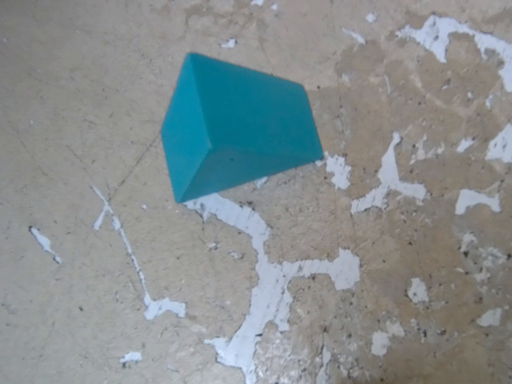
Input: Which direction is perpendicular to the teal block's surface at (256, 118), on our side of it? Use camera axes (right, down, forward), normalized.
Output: (0.40, -0.43, -0.81)
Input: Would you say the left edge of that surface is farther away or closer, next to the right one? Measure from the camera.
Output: closer
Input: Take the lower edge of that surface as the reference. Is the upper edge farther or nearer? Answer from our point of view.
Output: farther
